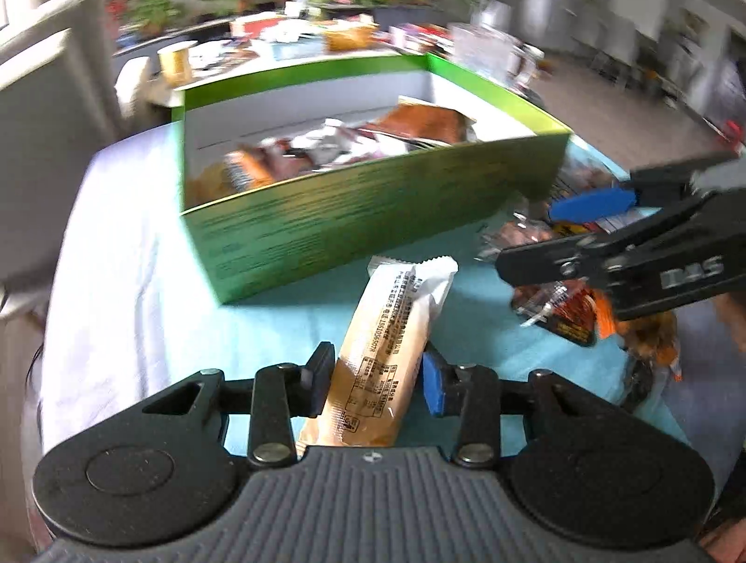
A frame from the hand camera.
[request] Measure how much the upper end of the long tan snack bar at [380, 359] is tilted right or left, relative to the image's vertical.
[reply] 21° right
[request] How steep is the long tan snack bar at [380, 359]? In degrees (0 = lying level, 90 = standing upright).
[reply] 9°
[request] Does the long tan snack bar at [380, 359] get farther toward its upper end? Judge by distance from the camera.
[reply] Yes
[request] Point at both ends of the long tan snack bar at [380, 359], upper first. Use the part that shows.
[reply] [423, 245] and [335, 470]
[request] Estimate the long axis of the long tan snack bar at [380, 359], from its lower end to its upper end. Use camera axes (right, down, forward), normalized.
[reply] x=0.35, y=-0.80, z=0.48
